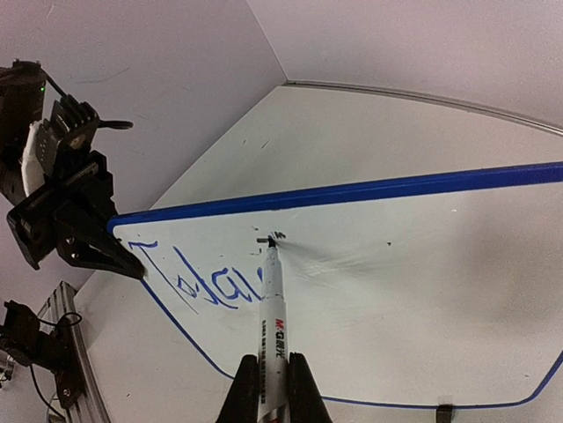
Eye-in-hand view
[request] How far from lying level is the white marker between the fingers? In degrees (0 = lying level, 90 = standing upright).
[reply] 17 degrees
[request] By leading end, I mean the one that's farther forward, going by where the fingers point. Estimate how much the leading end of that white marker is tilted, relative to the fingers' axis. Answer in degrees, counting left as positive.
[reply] 0
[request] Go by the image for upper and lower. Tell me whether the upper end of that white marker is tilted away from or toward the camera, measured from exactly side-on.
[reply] Away
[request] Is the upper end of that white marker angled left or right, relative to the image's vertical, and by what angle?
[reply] 0 degrees
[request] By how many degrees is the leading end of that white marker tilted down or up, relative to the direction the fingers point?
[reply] Up by 3 degrees
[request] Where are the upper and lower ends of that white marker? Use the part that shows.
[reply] <273, 238> and <273, 422>
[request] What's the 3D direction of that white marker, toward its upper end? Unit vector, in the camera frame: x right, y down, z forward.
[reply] [-0.02, -0.48, 0.88]
